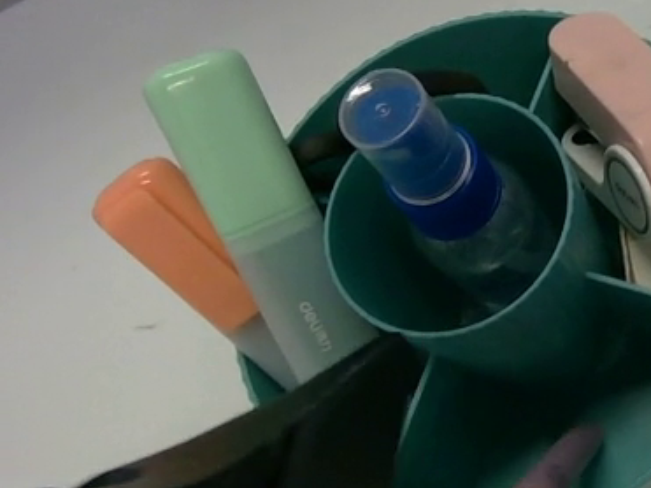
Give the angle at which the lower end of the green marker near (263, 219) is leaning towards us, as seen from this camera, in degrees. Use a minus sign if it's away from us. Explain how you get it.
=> Ends: lower (334, 366); upper (187, 58)
Axis, upper to lower (right, down, forward): (0.40, 0.91, 0.11)
Result: -3
